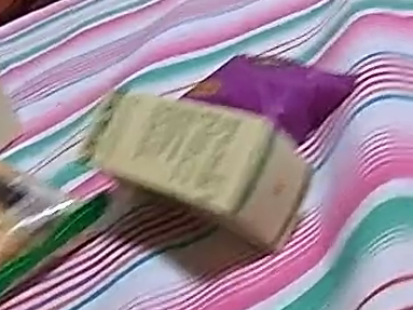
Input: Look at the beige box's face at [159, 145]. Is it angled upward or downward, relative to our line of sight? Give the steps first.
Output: Normal (right, down, forward): (-0.52, -0.46, -0.72)
Result: up
